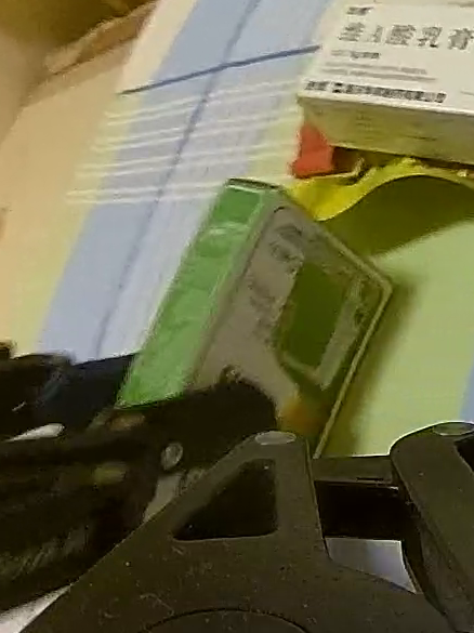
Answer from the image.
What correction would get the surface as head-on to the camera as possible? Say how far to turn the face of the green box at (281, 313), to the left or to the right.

Turn it to the left by 32°.

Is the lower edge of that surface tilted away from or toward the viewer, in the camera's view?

Away from the viewer.

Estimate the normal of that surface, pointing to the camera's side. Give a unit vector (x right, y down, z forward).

x=0.48, y=0.19, z=-0.86

